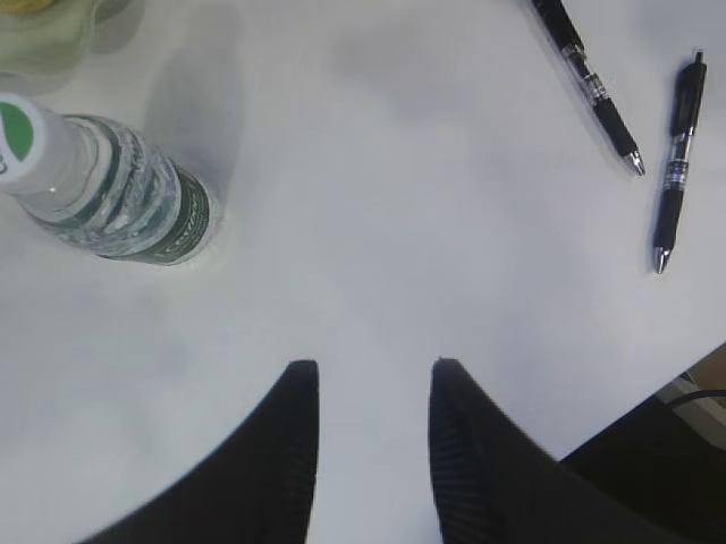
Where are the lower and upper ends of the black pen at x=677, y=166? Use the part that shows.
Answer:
x=659, y=272 and x=696, y=51
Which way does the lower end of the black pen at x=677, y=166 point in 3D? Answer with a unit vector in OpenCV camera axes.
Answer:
(-0.21, 0.98, -0.05)
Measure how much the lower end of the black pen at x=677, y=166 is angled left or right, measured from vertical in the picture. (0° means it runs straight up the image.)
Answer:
10 degrees left
